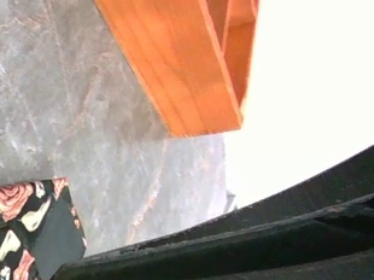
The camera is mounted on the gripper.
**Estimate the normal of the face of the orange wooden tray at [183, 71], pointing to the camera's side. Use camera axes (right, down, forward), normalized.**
(-0.07, 0.89, -0.45)

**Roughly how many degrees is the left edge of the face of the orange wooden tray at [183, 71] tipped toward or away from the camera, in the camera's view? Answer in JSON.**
{"direction": "away", "degrees": 6}

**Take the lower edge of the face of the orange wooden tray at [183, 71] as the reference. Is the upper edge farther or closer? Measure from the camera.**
Closer

